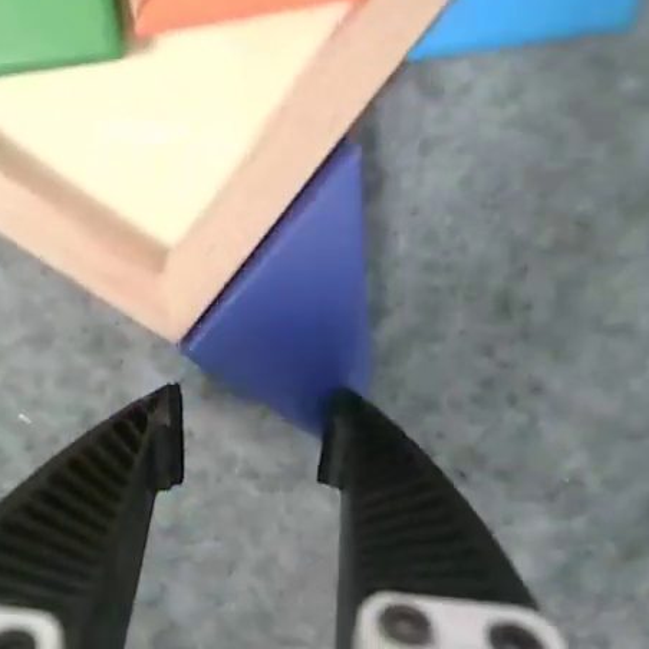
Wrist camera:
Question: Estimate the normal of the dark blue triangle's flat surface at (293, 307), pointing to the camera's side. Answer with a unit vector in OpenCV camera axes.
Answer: [0.12, 0.44, -0.89]

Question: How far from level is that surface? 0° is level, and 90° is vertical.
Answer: 1°

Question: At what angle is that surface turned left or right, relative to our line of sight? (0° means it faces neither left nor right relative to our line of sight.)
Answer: 5° right

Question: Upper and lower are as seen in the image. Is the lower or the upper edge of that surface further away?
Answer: the lower edge

